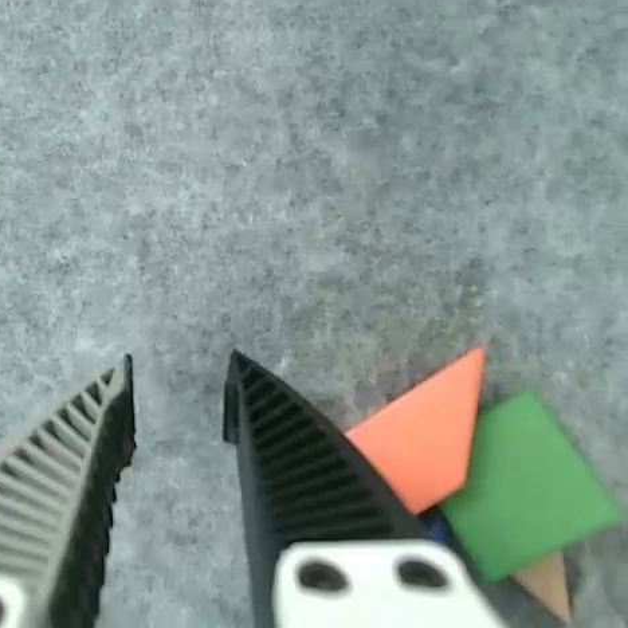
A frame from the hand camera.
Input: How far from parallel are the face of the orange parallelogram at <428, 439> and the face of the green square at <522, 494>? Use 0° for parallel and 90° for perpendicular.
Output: 6°
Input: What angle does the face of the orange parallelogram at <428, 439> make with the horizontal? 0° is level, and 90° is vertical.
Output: 28°
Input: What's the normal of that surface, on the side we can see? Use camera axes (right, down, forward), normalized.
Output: x=-0.25, y=-0.30, z=-0.92
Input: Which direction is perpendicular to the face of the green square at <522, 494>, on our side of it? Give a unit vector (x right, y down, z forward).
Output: x=-0.14, y=-0.30, z=-0.94
